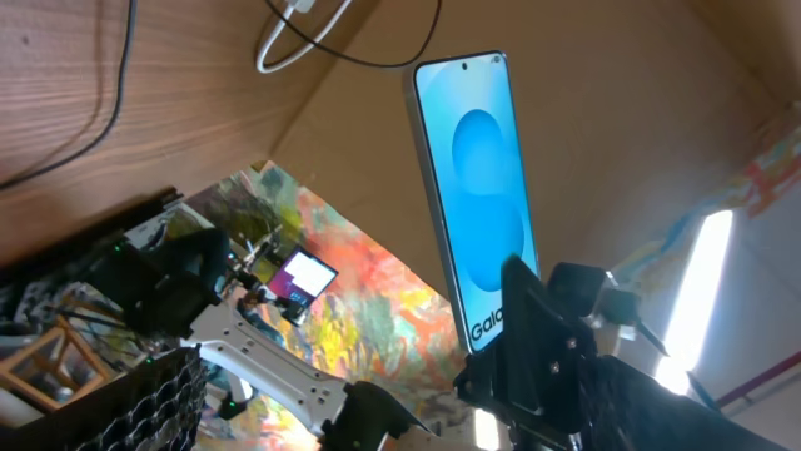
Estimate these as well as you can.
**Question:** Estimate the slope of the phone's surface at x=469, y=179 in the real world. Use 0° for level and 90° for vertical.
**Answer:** 64°

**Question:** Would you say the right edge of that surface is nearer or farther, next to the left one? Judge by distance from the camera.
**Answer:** farther

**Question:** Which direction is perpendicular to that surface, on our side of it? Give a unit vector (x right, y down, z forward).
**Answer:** [0.64, 0.08, -0.76]

